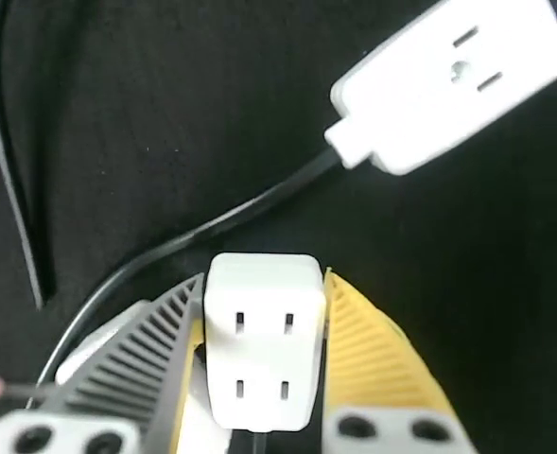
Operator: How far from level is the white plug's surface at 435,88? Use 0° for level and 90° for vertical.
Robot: 3 deg.
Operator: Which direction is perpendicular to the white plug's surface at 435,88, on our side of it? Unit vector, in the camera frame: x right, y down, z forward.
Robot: (0.05, 0.30, -0.95)
